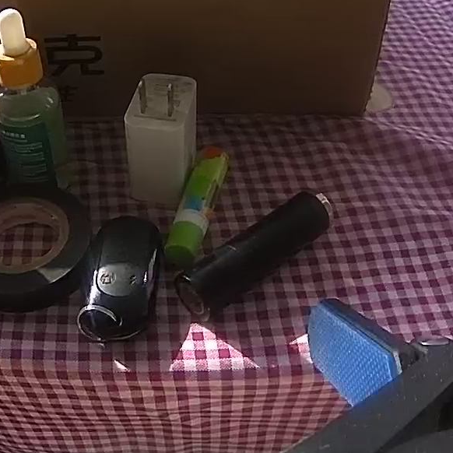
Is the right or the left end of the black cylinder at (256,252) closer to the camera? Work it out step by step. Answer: Ends: left (185,306); right (326,196)
Axis, right to left (right, down, forward): x=-0.73, y=0.53, z=-0.43
Result: The left end
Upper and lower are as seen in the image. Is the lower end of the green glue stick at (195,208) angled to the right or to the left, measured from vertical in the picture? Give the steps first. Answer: Ends: lower (174,270); upper (216,147)
Result: To the left
